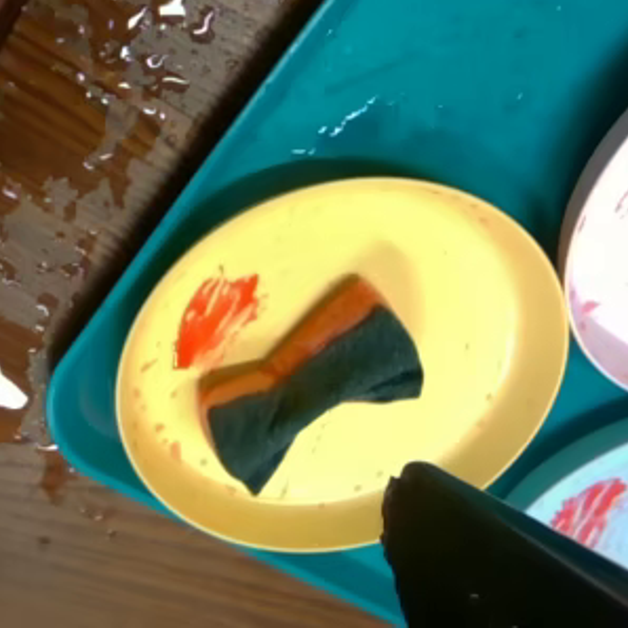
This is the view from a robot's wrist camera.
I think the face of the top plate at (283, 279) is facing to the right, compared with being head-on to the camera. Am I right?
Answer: Yes.
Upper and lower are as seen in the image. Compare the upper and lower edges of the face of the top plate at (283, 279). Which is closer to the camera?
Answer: Upper.
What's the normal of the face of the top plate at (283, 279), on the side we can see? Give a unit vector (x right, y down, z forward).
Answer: (0.32, 0.48, -0.82)
